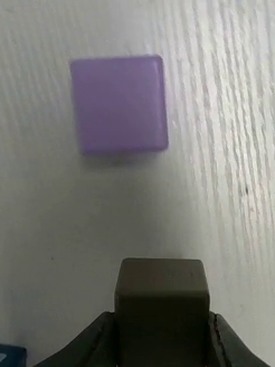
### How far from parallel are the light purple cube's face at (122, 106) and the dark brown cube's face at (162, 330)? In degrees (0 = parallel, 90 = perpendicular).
5°.

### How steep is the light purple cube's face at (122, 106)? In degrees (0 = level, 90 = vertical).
2°.

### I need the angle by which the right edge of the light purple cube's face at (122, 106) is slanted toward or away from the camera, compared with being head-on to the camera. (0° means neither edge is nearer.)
4° toward.

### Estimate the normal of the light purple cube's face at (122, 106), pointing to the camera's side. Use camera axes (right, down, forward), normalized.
x=-0.03, y=0.08, z=-1.00

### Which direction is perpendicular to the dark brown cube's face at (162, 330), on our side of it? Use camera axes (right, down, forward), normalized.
x=0.01, y=0.16, z=-0.99

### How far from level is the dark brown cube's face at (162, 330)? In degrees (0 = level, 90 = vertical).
4°.

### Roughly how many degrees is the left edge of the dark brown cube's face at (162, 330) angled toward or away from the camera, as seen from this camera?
4° toward.

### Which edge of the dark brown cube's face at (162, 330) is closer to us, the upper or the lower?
Upper.

